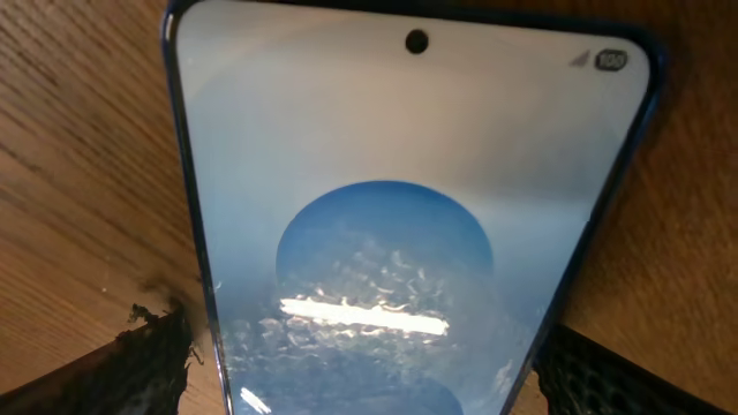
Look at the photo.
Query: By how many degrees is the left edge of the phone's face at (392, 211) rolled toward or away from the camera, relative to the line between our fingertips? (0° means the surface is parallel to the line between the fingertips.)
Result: 1 degree away from the camera.
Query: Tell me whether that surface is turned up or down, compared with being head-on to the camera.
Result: Down.
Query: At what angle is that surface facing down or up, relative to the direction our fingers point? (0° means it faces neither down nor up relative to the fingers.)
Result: 1 degree down.
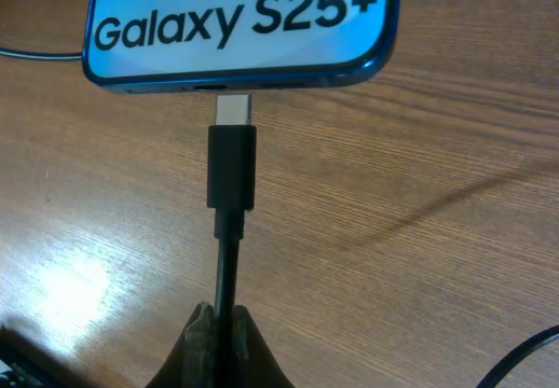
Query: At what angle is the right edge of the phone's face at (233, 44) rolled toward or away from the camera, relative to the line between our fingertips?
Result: 23 degrees toward the camera.
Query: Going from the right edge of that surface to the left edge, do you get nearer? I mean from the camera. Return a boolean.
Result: False
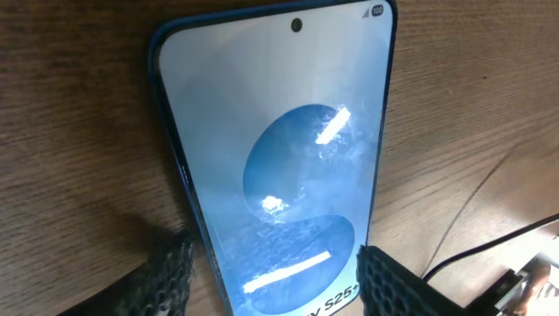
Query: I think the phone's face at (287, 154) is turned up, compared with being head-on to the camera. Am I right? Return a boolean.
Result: False
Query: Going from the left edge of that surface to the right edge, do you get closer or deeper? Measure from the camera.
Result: Deeper.
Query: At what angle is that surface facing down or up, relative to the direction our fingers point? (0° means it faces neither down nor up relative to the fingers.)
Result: 4 degrees down.
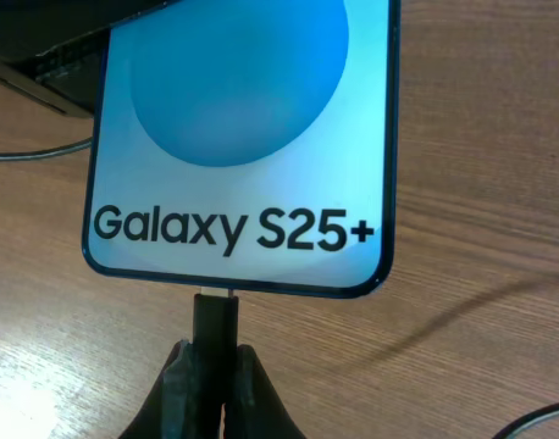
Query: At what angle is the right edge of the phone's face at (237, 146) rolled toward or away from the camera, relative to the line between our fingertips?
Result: 20 degrees toward the camera.
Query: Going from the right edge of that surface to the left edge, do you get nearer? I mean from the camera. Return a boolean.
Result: False
